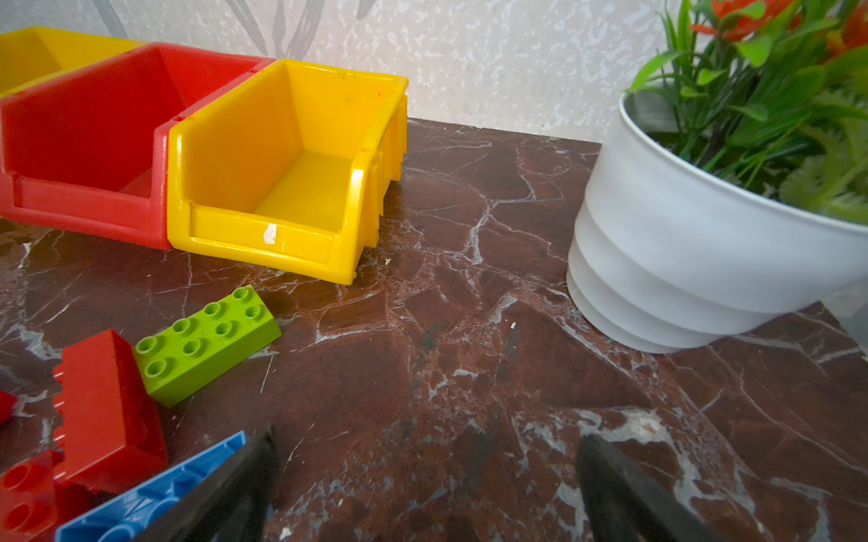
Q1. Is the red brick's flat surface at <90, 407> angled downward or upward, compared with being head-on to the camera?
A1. upward

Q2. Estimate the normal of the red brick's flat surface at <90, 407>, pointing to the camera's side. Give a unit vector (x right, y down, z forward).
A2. x=0.13, y=-0.73, z=-0.67

